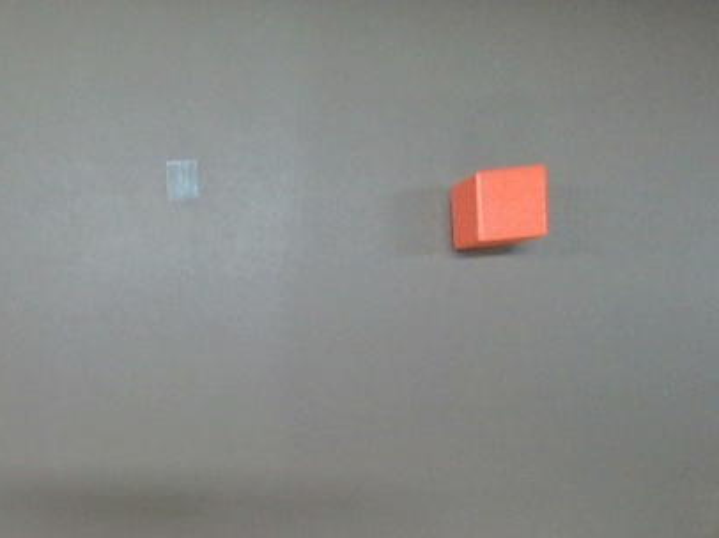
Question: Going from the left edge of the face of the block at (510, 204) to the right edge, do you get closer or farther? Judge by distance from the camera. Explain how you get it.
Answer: Normal (right, down, forward): x=0.22, y=-0.07, z=-0.97
Result: farther

